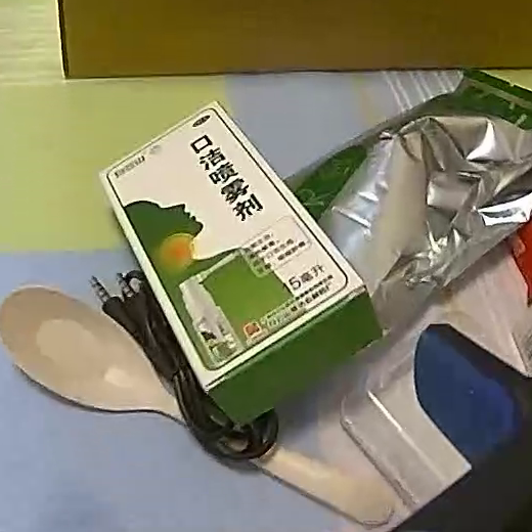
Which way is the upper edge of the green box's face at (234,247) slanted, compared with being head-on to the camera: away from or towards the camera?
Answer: away
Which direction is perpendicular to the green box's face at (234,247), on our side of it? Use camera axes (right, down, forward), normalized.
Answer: x=-0.21, y=-0.49, z=-0.85
